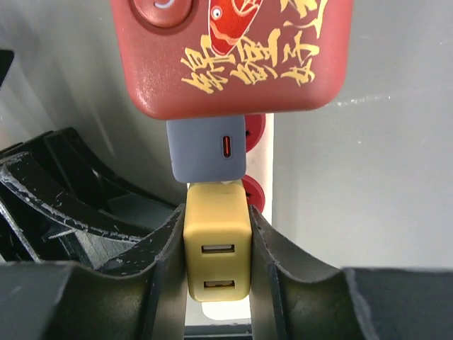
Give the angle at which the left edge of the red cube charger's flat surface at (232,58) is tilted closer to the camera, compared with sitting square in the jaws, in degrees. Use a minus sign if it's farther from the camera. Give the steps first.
Normal (right, down, forward): (-0.04, 0.38, -0.93)
Line between the fingertips: (1.00, 0.01, 0.01)
Result: -3
